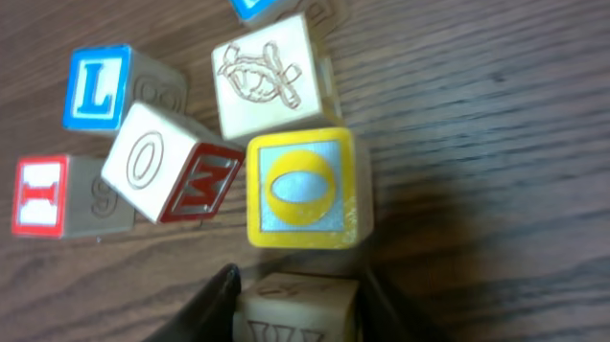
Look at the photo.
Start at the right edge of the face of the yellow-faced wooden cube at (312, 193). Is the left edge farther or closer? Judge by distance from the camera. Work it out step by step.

Normal (right, down, forward): [-0.32, -0.09, -0.94]
Result: farther

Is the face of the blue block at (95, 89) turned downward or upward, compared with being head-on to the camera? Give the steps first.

Normal (right, down, forward): [-0.32, -0.09, -0.94]
Result: up

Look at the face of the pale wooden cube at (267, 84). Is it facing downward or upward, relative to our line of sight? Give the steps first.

Normal (right, down, forward): [-0.34, -0.09, -0.94]
Result: up

